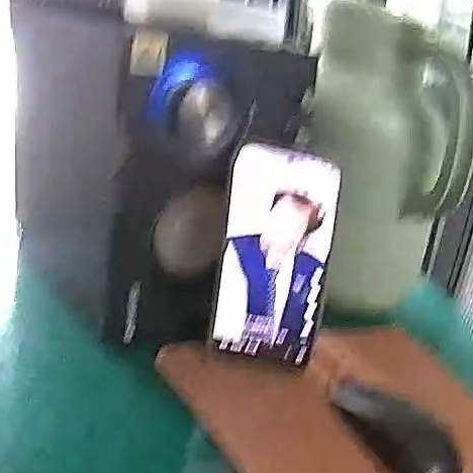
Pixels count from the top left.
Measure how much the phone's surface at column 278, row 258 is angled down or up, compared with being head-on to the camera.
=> 14° down
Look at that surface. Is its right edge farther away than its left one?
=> yes
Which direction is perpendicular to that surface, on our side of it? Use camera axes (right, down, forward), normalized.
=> [0.13, 0.20, -0.97]
